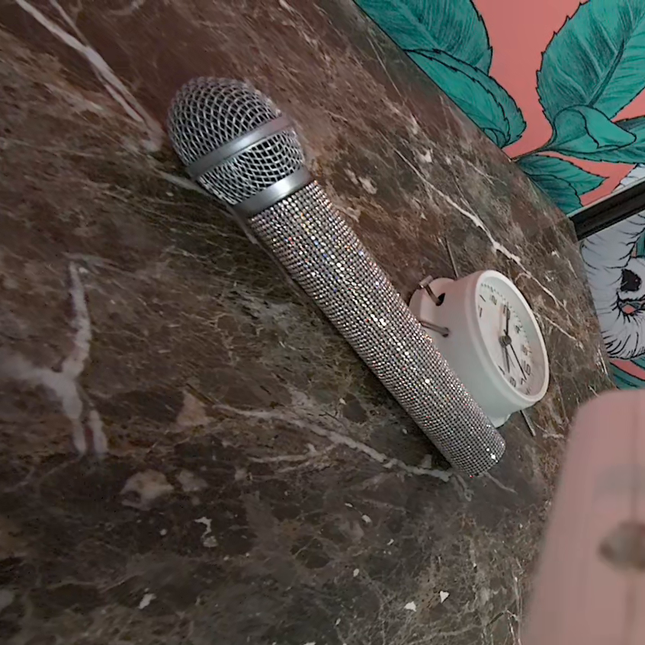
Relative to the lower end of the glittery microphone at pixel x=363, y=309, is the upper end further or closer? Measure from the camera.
closer
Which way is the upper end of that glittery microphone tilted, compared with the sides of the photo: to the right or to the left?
to the left
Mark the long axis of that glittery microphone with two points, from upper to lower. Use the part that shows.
x=183, y=84 and x=490, y=467
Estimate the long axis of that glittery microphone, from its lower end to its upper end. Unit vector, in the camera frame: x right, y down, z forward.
(-0.61, -0.77, -0.21)
